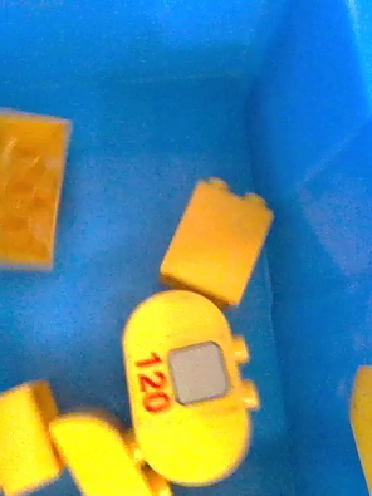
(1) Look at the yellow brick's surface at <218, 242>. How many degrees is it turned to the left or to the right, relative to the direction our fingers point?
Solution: to the right by 3°
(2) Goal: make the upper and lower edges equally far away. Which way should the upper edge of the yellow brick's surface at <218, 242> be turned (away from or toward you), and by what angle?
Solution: turn it toward me by 12°
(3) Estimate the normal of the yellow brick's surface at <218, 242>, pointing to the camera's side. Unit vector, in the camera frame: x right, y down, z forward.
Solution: [0.07, -0.20, -0.98]
